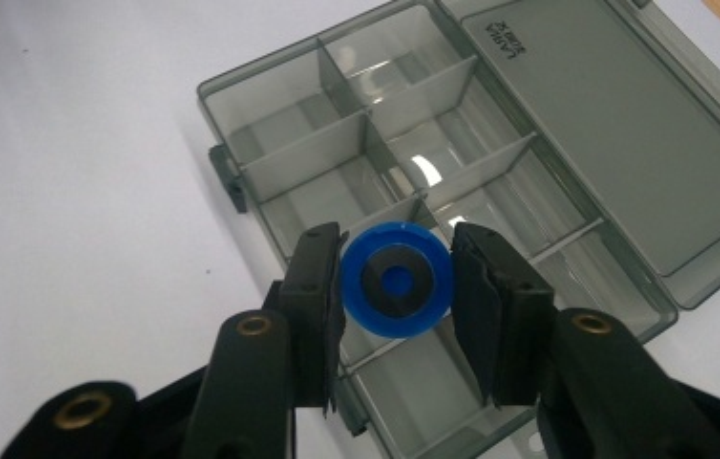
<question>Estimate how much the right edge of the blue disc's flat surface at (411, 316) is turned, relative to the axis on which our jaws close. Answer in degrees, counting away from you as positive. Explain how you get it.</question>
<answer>Normal (right, down, forward): (0.17, -0.01, -0.98)
Line between the fingertips: (1.00, 0.01, 0.01)
Result: 10</answer>
